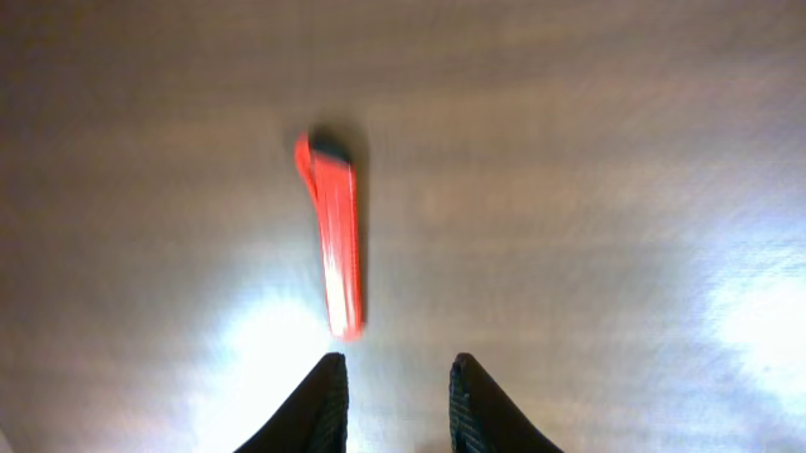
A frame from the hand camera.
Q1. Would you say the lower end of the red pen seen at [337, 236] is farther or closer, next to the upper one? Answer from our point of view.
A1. Farther

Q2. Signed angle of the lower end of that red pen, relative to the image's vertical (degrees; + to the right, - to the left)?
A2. 7

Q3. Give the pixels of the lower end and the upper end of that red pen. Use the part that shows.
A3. [351, 340] and [324, 133]

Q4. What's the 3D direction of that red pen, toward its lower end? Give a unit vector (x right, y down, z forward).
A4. (0.05, 0.90, 0.42)

